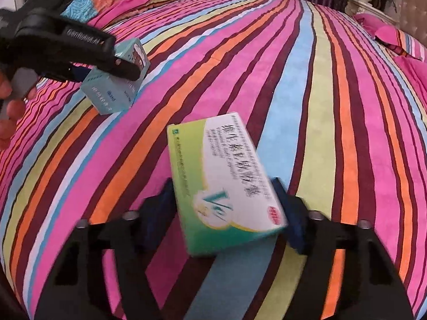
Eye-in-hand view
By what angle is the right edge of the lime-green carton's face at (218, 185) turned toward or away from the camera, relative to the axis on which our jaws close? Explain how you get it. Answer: Normal (right, down, forward): (-0.05, -0.49, -0.87)
Line between the fingertips: (1.00, 0.01, -0.05)
Result: 0°
